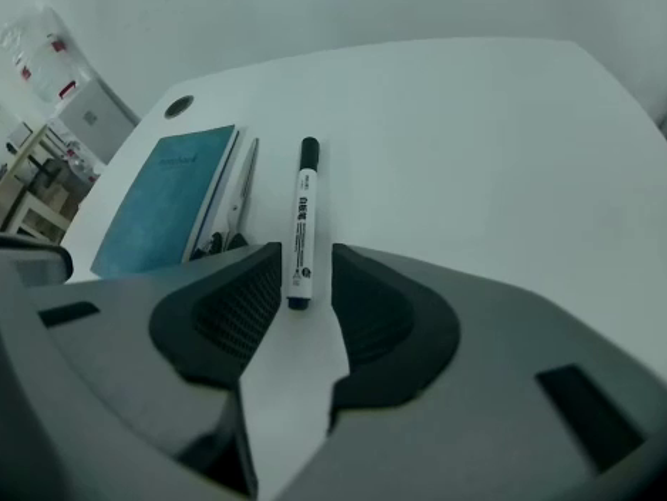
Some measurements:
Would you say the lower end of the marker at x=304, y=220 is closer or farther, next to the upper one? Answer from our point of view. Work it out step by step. Ends: lower x=300, y=310; upper x=309, y=137
Axis, upper to lower (right, down, forward): (0.01, 0.98, -0.21)
Result: closer
